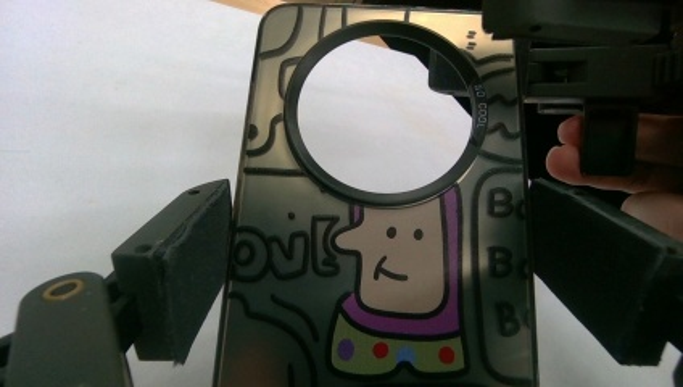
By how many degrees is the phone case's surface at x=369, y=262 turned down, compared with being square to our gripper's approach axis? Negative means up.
-30

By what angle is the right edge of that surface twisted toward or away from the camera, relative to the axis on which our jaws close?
toward the camera by 1 degree

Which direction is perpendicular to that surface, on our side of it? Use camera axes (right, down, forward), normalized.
(-0.02, -0.22, -0.98)

